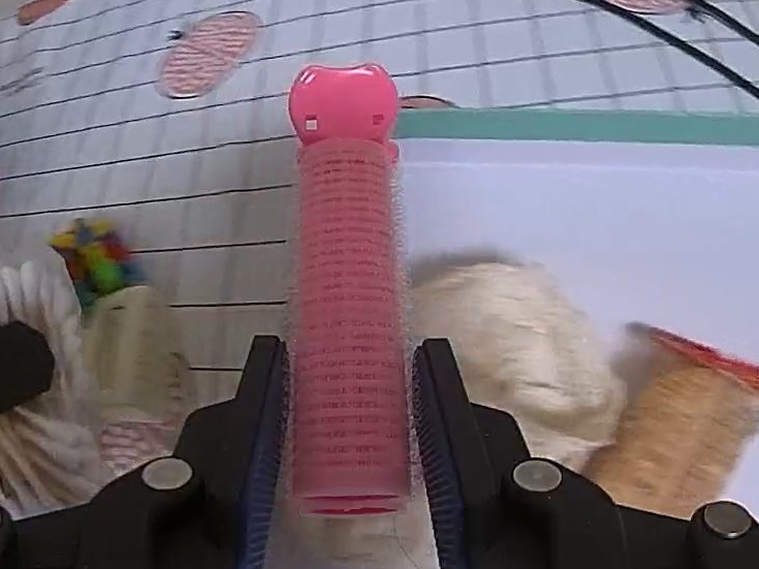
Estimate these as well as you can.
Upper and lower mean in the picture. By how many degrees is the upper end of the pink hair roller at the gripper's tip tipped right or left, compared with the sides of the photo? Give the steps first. Ends: upper <346, 65>; lower <346, 513>
Result: 0 degrees
